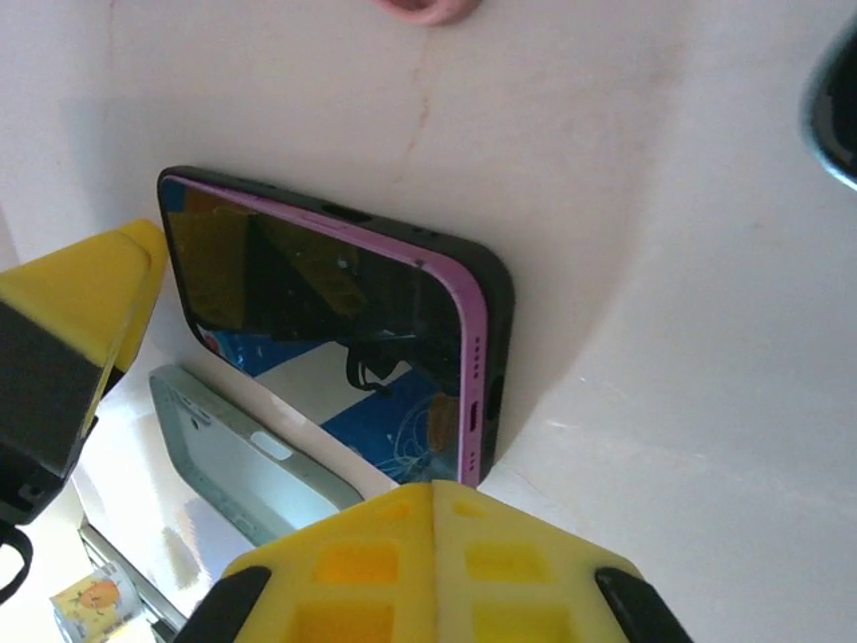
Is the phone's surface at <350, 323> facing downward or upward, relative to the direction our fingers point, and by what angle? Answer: 4 deg downward
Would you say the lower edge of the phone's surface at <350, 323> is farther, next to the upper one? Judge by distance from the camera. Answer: Yep
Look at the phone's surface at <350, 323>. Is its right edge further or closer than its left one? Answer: Closer
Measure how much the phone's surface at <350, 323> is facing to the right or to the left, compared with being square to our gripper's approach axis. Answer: 40 deg to the left
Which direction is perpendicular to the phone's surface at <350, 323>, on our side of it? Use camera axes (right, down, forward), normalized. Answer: [-0.64, 0.38, -0.66]
